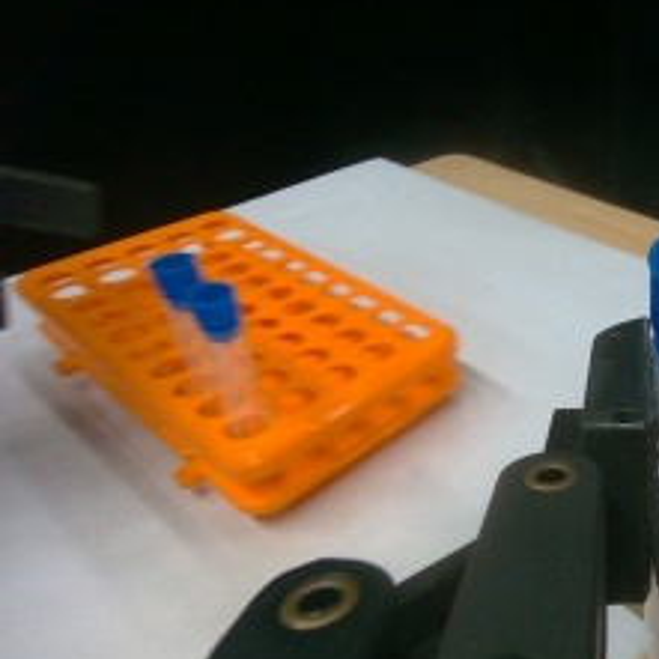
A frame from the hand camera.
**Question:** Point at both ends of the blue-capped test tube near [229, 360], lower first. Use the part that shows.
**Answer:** [250, 434] and [209, 283]

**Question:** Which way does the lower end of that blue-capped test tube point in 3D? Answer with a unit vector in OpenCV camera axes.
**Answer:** [0.10, 0.78, 0.62]

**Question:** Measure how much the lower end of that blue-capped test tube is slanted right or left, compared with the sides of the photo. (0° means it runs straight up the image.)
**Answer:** 15 degrees right

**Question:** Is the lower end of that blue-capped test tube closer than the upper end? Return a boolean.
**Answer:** false

